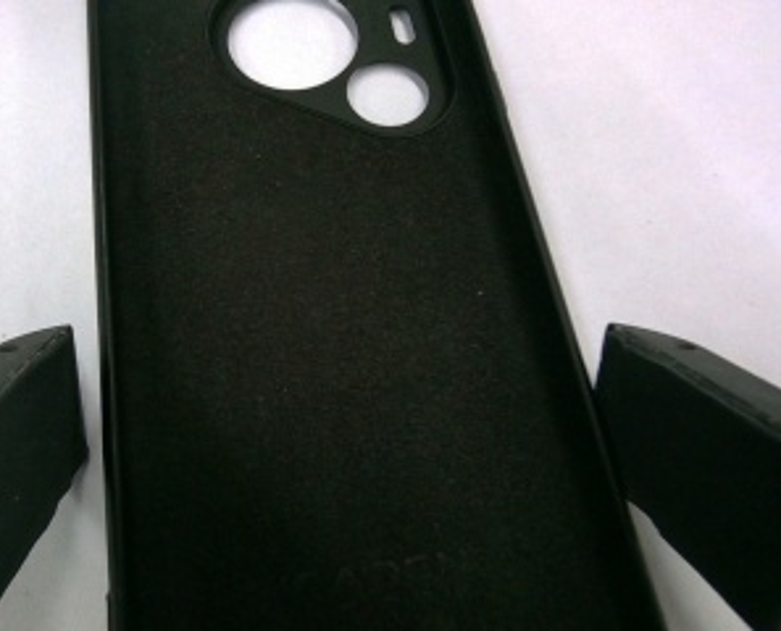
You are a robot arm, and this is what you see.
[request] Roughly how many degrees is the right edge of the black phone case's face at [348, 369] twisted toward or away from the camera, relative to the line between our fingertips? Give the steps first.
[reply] Normal (right, down, forward): (0.19, -0.31, -0.93)
Line between the fingertips: (0.98, 0.01, 0.19)
Result: 0 degrees.
